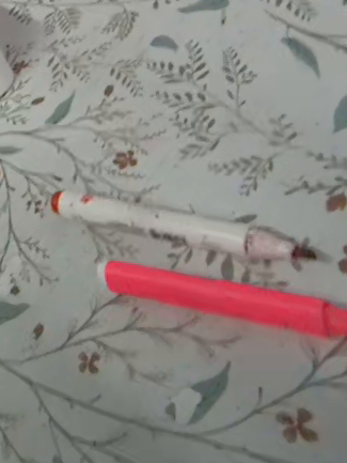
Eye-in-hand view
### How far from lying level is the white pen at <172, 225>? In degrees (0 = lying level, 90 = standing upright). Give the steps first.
Ends: right <317, 255>; left <50, 200>
Axis, left to right (right, down, forward): (0.89, 0.14, -0.43)
Up: (-0.31, -0.61, -0.73)
Result: 3 deg

